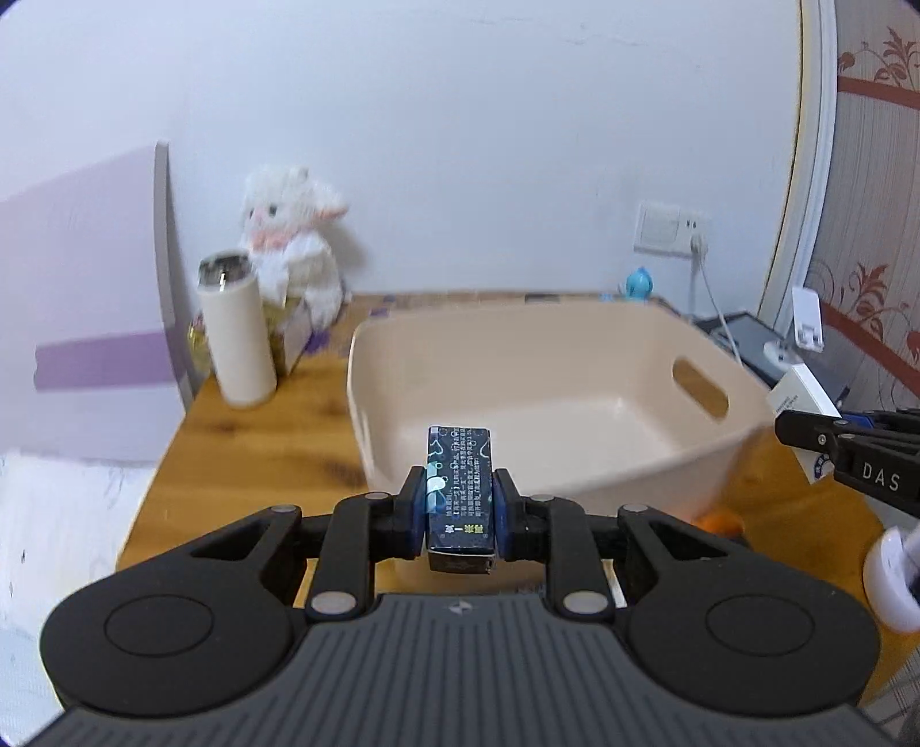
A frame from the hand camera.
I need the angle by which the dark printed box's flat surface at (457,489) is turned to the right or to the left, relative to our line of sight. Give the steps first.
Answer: Normal (right, down, forward): [-0.03, -0.67, -0.74]
Result: 2 degrees left
